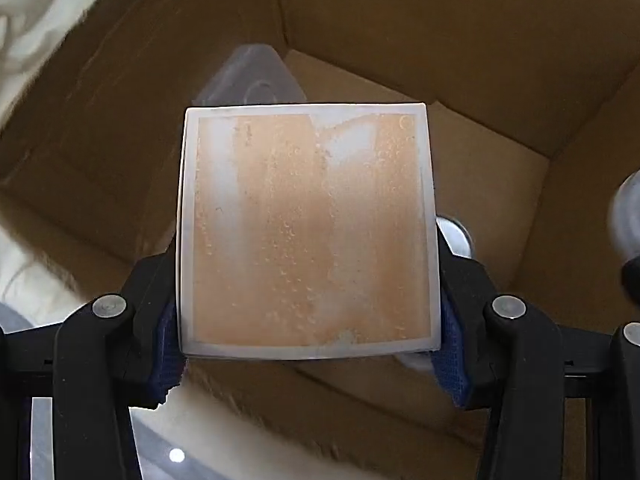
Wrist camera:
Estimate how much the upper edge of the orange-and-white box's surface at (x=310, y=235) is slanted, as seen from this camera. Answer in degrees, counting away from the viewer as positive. 3
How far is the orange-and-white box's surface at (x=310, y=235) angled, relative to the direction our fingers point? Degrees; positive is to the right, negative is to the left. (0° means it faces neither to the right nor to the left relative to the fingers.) -4
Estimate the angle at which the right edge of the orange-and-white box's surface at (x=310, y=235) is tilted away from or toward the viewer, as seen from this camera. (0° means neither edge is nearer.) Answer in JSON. {"direction": "toward", "degrees": 2}
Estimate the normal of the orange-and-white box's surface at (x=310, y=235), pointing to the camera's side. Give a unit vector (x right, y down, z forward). (-0.01, -0.04, -1.00)
